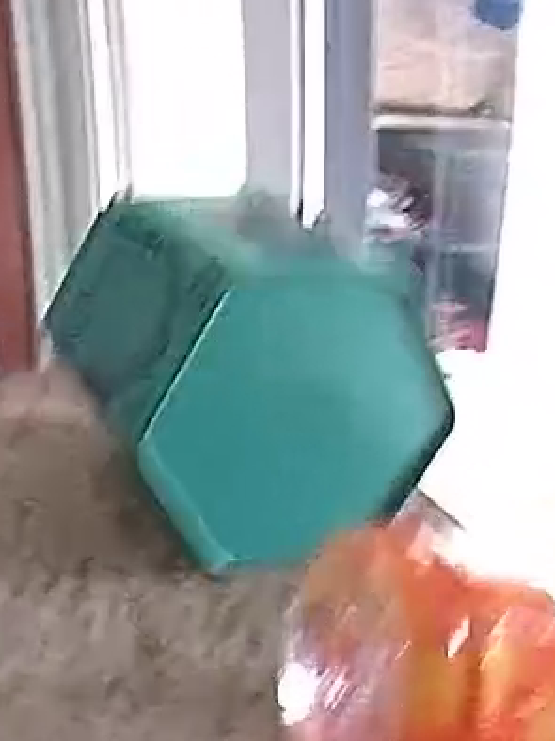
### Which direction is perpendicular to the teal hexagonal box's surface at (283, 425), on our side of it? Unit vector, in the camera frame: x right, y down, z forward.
x=0.46, y=0.41, z=-0.79

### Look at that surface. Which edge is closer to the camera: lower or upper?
upper

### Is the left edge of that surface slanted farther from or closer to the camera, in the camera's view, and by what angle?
31 degrees closer

